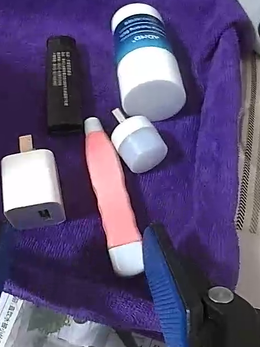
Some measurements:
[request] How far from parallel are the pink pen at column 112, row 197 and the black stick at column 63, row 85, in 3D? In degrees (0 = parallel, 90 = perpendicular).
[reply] 9 degrees
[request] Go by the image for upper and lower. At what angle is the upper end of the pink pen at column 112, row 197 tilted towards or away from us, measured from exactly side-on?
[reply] Away from us by 26 degrees
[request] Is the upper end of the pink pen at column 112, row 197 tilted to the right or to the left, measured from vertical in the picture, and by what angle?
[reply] To the left by 16 degrees
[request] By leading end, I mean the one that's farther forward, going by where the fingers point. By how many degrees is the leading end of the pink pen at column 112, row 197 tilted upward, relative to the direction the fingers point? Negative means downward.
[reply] 40
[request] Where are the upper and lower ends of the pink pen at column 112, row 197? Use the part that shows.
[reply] column 90, row 118 and column 134, row 276
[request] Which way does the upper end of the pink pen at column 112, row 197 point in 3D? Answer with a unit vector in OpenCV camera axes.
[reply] (-0.28, -0.84, 0.46)
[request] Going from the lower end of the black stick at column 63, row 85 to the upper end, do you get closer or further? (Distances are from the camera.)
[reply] Further
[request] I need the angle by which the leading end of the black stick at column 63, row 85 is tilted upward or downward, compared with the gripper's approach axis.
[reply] Upward by 43 degrees
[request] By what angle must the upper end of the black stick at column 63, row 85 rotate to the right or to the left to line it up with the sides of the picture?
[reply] Turn it to the right by 2 degrees
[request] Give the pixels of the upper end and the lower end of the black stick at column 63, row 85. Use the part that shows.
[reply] column 62, row 35 and column 65, row 134
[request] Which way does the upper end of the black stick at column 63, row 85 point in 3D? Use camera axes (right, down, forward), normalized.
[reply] (-0.13, -0.88, 0.45)
